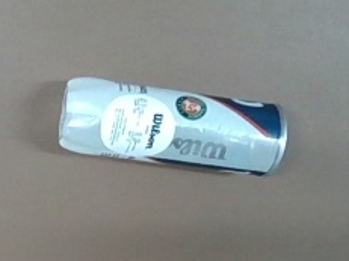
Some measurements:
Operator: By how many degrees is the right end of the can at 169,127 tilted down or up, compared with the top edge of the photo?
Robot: Down by 8°.
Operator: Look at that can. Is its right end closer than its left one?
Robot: No.
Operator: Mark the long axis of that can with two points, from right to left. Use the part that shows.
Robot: 285,145 and 61,112
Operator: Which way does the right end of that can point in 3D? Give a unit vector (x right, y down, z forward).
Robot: [0.96, 0.15, 0.24]
